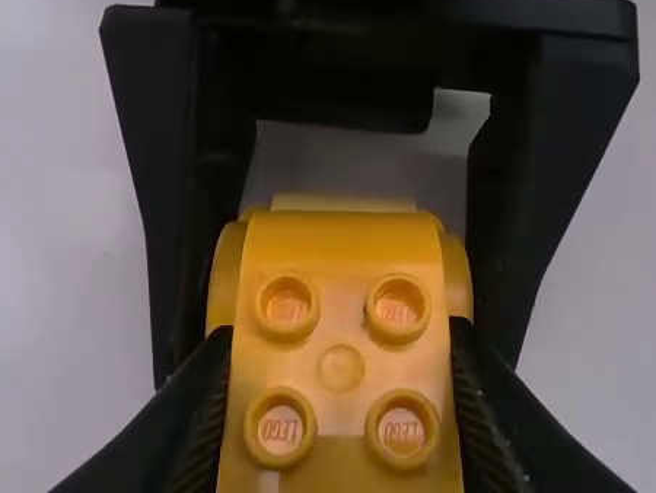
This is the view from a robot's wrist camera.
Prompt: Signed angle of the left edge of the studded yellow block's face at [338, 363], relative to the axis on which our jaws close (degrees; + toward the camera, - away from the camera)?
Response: 2

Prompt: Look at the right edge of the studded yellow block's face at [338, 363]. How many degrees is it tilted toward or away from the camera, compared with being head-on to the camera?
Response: away by 2°

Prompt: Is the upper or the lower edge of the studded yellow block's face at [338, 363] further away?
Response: upper

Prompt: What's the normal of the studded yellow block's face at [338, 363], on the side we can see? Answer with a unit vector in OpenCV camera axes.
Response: [0.02, -0.36, -0.93]

